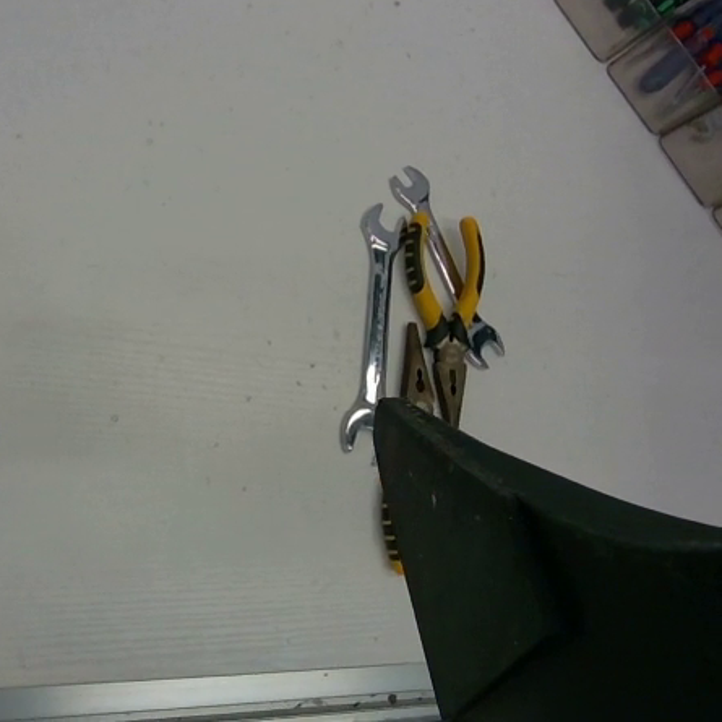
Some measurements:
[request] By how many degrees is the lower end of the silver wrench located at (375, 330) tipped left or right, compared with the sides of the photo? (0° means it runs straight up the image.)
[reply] Left by 6 degrees
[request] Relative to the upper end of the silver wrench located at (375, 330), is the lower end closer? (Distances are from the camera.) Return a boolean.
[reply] True
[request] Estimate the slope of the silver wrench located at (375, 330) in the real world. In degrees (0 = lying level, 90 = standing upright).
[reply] 0 degrees
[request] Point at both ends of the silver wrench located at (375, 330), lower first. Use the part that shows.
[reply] (363, 454) and (388, 204)
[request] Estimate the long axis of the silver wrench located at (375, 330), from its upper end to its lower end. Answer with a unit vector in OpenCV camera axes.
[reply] [-0.10, 0.97, -0.24]
